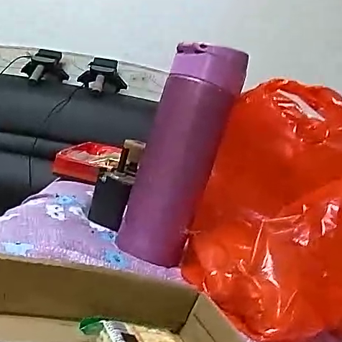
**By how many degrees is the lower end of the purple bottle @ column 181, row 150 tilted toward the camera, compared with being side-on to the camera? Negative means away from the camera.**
3

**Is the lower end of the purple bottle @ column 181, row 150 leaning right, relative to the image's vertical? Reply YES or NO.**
NO

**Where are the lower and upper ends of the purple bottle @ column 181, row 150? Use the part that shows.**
column 144, row 261 and column 216, row 42

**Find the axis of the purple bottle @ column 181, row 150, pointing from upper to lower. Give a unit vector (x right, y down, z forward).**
[-0.32, 0.95, 0.00]

